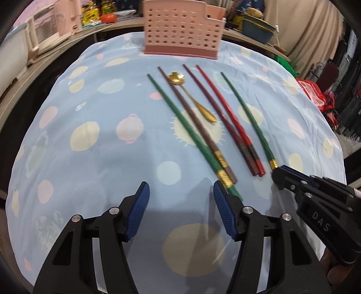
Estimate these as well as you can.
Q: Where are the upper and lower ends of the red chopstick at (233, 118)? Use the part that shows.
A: (196, 65) and (263, 175)
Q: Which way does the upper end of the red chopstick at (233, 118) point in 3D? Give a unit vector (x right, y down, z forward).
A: (-0.26, -0.84, 0.48)
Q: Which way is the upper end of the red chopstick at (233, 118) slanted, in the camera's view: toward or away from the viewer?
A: Away from the viewer
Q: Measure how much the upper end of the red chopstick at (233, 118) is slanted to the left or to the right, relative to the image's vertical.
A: To the left by 32°
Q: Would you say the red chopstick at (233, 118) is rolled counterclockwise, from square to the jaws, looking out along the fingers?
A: Yes
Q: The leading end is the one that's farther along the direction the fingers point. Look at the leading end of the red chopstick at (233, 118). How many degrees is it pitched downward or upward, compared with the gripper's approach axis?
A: Upward by 45°
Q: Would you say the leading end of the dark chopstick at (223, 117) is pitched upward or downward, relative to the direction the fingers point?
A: Upward
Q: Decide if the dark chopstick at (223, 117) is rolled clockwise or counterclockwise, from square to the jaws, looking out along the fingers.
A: Counterclockwise
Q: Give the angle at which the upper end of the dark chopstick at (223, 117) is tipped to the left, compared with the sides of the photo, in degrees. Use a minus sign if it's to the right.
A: 34
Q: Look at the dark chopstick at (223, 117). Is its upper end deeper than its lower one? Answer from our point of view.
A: Yes
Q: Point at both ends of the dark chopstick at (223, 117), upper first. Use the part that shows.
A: (183, 64) and (256, 174)
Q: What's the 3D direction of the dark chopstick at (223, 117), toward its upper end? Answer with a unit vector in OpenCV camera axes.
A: (-0.34, -0.82, 0.46)
